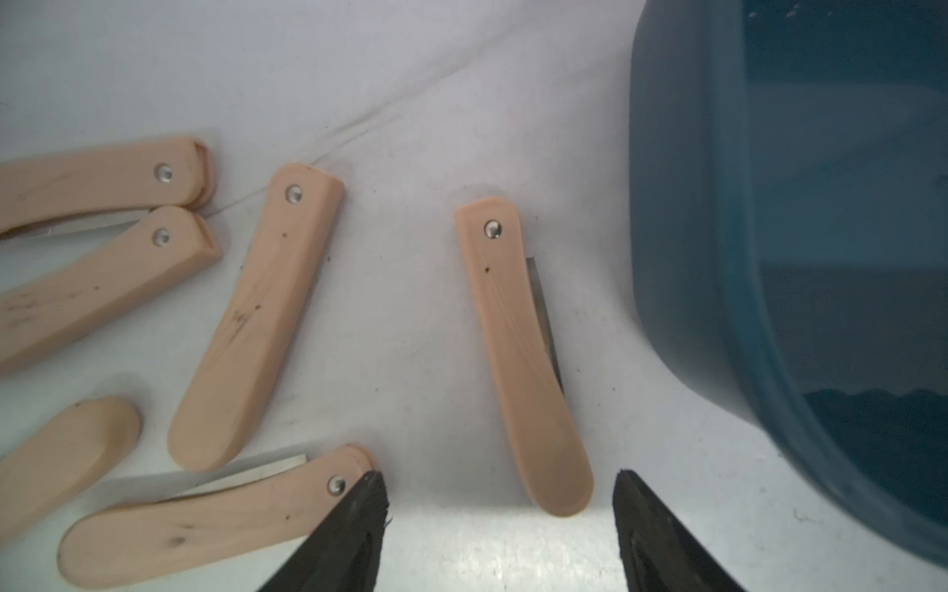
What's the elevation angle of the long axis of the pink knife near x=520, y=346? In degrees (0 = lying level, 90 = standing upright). 1°
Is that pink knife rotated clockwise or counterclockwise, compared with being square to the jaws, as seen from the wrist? CCW
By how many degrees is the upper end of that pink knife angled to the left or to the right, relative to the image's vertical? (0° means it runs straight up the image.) left by 14°
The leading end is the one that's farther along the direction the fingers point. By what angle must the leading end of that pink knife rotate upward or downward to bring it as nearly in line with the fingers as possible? turn it down by 61°
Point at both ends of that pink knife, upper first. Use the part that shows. x=483, y=199 and x=564, y=517
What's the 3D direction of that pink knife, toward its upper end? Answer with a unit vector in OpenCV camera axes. x=-0.26, y=-0.96, z=0.06
